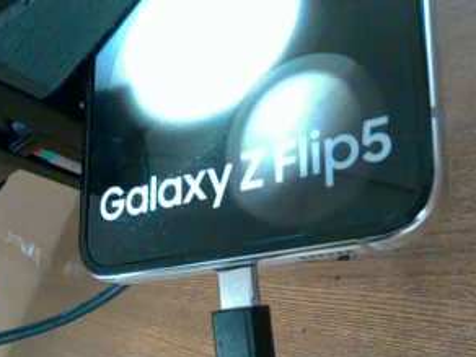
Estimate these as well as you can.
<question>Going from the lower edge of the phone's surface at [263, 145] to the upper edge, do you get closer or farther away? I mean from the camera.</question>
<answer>Farther away.</answer>
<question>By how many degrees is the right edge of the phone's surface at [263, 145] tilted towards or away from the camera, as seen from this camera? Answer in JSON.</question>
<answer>{"direction": "towards", "degrees": 31}</answer>
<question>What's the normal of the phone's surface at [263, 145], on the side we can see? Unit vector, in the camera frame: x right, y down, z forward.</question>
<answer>[-0.52, -0.29, -0.80]</answer>
